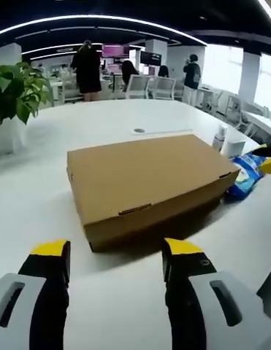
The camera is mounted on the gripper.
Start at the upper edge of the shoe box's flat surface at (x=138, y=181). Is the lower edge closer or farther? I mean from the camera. closer
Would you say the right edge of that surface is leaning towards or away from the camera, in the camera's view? away
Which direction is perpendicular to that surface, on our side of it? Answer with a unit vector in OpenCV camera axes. (0.09, -0.76, -0.64)
